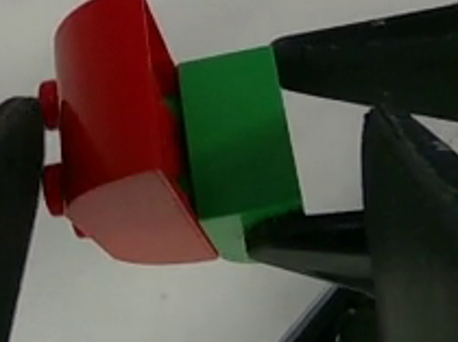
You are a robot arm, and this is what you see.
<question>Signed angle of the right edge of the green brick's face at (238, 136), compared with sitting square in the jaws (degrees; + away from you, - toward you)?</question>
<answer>-4</answer>
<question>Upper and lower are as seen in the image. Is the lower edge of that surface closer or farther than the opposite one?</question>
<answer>closer</answer>
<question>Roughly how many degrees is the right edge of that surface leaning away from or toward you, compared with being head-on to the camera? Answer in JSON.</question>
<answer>{"direction": "toward", "degrees": 3}</answer>
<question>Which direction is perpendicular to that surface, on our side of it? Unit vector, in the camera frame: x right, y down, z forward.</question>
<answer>(-0.07, -0.27, -0.96)</answer>
